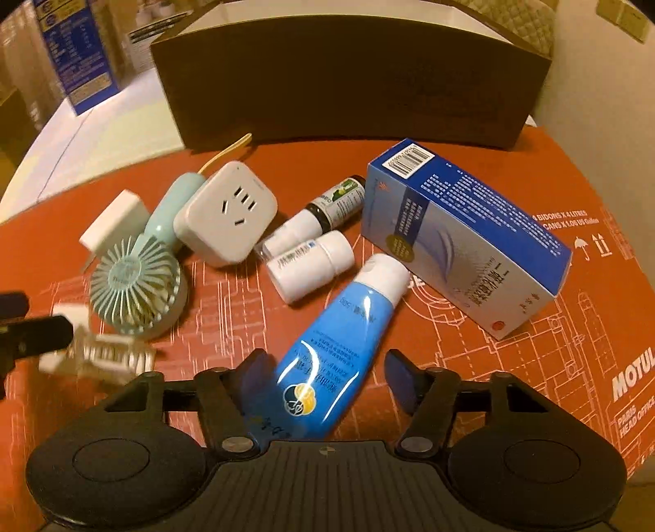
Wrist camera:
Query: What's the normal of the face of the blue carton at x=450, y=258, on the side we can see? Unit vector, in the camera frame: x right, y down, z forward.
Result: x=-0.68, y=0.62, z=-0.38
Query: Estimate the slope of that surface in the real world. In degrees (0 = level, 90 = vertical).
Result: 89 degrees
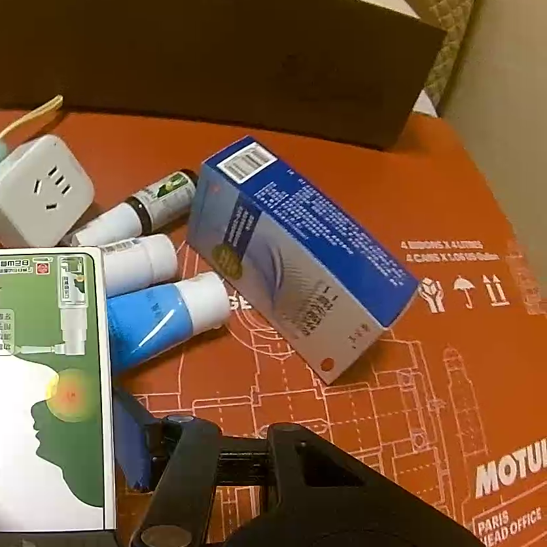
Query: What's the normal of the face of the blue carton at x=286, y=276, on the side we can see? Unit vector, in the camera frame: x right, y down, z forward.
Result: x=-0.61, y=0.50, z=-0.61
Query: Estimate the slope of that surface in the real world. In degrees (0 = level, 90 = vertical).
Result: 90 degrees
